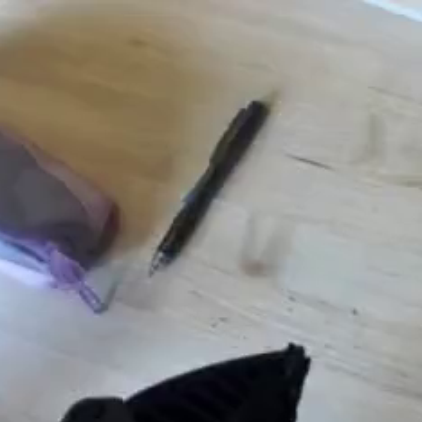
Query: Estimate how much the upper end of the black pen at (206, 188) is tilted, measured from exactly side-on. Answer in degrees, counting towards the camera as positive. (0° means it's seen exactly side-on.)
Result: -6
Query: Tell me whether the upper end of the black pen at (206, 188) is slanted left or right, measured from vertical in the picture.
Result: Right
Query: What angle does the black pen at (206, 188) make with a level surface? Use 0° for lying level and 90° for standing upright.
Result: 0 degrees
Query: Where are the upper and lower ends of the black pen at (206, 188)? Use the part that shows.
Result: (260, 101) and (152, 276)
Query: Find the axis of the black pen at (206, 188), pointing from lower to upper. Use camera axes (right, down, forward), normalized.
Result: (0.51, -0.85, 0.07)
